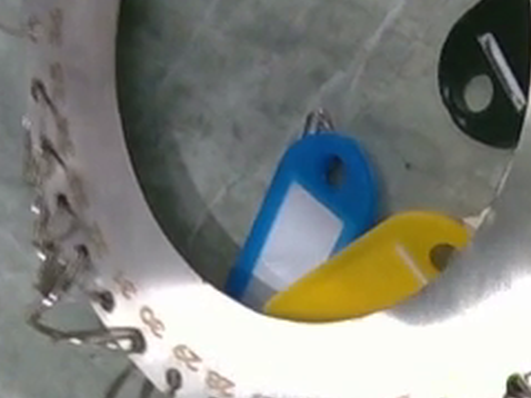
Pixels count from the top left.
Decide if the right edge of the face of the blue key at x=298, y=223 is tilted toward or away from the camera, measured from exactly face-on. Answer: Toward.
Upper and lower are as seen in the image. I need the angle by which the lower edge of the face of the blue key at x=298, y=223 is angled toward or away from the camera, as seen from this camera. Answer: 3° away.
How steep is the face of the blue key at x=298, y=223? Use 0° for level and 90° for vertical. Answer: 4°.
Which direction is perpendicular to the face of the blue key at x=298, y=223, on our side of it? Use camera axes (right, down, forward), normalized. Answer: (-0.67, 0.02, -0.74)
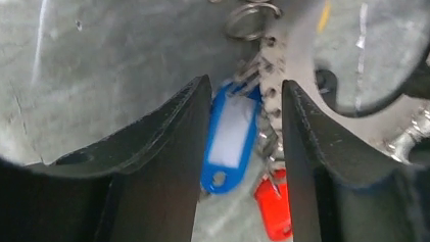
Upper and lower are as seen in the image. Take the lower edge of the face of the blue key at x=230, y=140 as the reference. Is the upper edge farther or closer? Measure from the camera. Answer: Closer.
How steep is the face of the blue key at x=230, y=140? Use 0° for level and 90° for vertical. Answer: 12°.
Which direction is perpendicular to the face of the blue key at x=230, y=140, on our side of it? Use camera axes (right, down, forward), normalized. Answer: (0.38, 0.28, -0.88)
